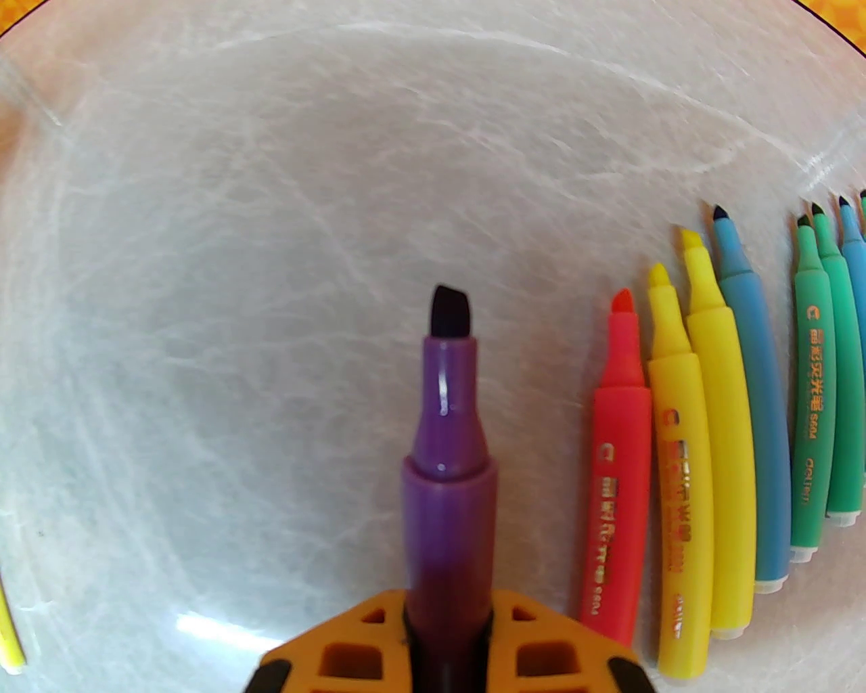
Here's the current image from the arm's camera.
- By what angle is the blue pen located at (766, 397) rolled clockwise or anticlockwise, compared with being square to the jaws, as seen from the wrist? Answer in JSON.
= {"direction": "anticlockwise", "degrees": 7}
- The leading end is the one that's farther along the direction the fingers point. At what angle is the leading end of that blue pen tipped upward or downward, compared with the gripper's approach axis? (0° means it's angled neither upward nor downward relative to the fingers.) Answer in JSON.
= {"direction": "up", "degrees": 53}
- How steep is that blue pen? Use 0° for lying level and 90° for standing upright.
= 2 deg
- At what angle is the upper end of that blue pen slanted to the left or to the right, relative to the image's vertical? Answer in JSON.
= {"direction": "left", "degrees": 8}
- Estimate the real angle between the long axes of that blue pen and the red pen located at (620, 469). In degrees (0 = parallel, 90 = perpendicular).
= 10 deg
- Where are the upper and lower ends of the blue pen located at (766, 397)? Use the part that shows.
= (717, 205) and (771, 593)
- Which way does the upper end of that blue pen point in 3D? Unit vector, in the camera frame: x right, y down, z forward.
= [-0.11, -0.97, 0.22]
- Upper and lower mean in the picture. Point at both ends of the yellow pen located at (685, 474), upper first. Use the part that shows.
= (653, 265) and (678, 680)
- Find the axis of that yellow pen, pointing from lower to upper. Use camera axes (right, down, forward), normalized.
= [-0.10, -0.97, 0.20]
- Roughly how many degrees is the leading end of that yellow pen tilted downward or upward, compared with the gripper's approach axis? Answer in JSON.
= {"direction": "up", "degrees": 54}
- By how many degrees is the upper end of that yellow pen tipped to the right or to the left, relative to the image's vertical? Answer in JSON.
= {"direction": "left", "degrees": 3}
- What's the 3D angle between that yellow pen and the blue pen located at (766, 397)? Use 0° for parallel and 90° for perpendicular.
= 1 deg
